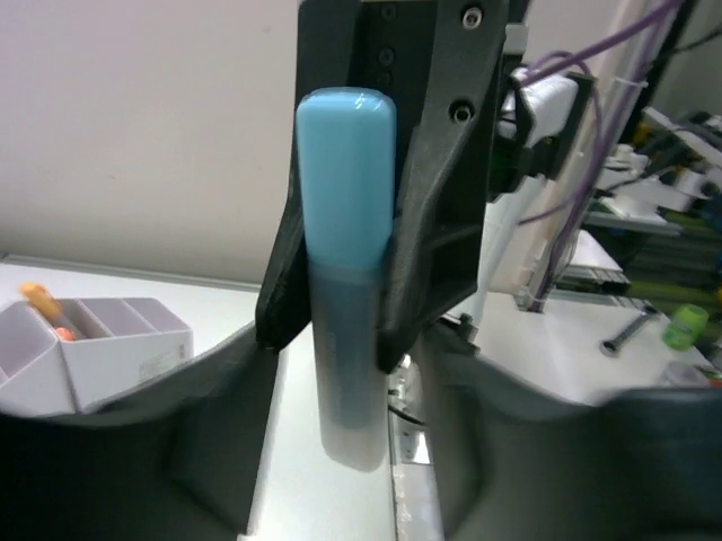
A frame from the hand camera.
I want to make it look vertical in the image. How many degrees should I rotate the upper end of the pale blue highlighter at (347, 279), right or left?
0 deg.
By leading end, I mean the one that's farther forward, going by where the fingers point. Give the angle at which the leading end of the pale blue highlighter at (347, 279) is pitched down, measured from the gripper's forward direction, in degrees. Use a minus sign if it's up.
-67
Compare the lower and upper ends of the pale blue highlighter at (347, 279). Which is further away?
The lower end.
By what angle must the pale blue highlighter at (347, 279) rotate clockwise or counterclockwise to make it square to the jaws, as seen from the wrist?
Turn it 2 deg counterclockwise.
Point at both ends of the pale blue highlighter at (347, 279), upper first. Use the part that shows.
(349, 88) and (347, 471)
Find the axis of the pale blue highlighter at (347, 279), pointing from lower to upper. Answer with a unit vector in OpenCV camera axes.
[0.02, -0.89, -0.45]
